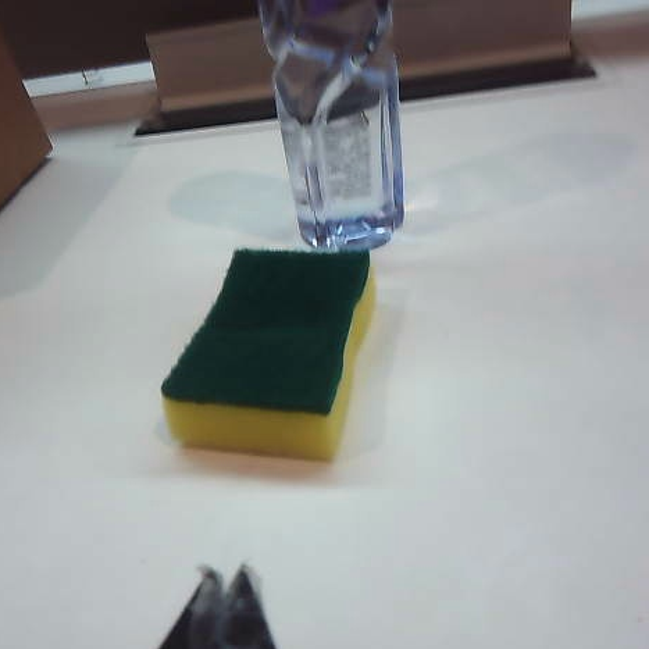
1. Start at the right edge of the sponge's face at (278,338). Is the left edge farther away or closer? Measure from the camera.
farther away
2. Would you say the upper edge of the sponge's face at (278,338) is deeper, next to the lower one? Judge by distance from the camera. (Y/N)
Y
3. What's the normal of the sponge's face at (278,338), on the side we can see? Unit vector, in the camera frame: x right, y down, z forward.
x=-0.12, y=-0.76, z=-0.63
